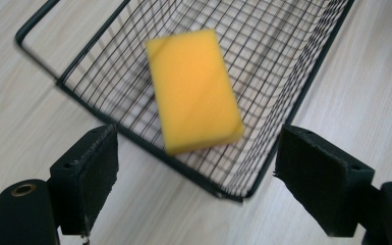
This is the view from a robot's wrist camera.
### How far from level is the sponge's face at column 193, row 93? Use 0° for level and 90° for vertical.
0 degrees

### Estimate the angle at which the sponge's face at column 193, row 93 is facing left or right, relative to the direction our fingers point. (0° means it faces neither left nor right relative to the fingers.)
left by 1 degree

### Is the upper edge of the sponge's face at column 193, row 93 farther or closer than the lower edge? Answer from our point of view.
farther

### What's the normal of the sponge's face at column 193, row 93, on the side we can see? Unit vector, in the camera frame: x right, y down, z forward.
[0.06, -0.26, -0.96]

